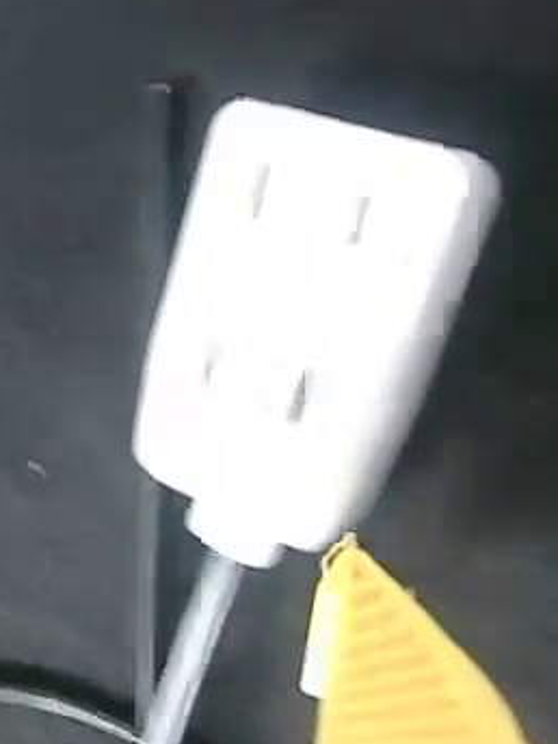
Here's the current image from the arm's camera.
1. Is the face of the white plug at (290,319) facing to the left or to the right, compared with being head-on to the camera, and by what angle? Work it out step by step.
Normal (right, down, forward): (-0.40, 0.13, -0.90)
Result: left by 23°
